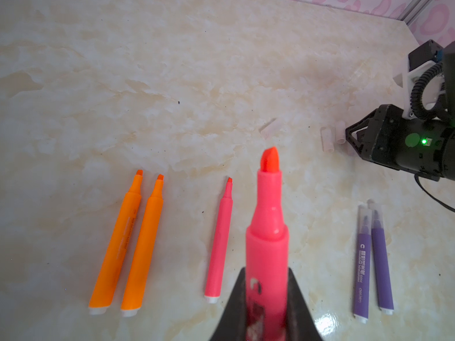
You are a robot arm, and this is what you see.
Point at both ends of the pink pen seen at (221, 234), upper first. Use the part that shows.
(230, 177) and (210, 303)

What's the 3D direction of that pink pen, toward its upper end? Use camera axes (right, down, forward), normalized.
[0.16, -0.92, 0.37]

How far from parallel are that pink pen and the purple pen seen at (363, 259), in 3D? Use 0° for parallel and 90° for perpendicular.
13°

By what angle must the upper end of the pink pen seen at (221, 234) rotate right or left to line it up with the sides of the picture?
turn it 9° left

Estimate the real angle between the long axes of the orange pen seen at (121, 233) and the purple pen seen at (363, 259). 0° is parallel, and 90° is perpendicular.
15°

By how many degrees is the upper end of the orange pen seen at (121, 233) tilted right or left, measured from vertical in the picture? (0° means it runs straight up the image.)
17° right

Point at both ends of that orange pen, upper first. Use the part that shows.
(140, 169) and (96, 314)

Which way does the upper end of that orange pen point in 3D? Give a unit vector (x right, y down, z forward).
[0.12, -0.92, 0.38]

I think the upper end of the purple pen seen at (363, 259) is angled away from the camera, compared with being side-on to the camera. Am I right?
yes

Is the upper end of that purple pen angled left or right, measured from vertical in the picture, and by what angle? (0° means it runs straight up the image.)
2° right

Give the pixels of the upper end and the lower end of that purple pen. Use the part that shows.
(365, 205) and (360, 321)

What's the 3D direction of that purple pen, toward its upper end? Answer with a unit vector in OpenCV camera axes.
[0.37, -0.84, 0.40]

